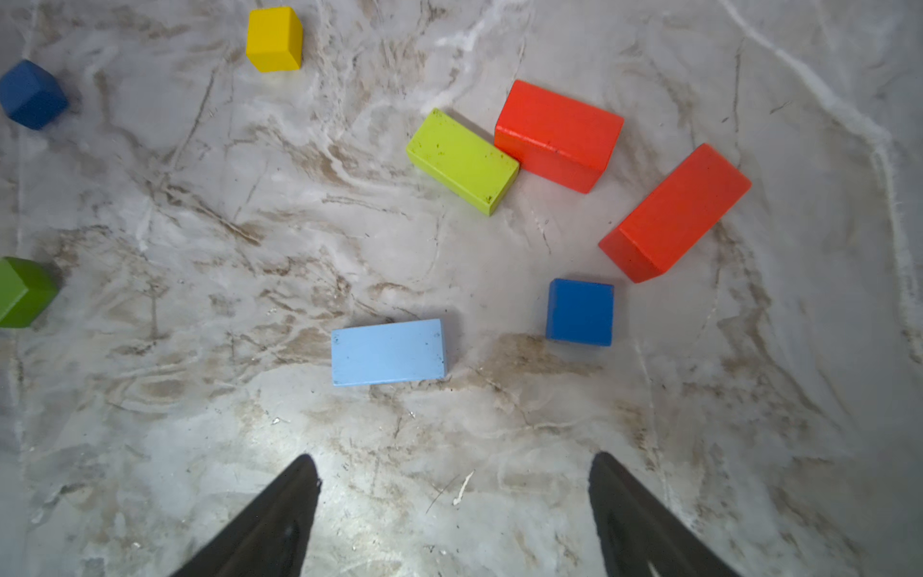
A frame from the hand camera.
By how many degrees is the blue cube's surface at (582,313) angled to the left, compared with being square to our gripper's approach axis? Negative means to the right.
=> 8
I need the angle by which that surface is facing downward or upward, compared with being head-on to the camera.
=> Up by 5 degrees
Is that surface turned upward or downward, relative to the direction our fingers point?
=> Up
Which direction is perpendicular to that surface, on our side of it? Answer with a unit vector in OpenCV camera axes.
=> [-0.08, -0.15, -0.99]
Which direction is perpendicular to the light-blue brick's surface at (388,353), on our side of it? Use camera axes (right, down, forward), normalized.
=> [-0.06, -0.13, -0.99]
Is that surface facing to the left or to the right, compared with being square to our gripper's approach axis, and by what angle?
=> Left by 7 degrees
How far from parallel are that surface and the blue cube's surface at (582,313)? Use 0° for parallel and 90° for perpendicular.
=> 1 degree
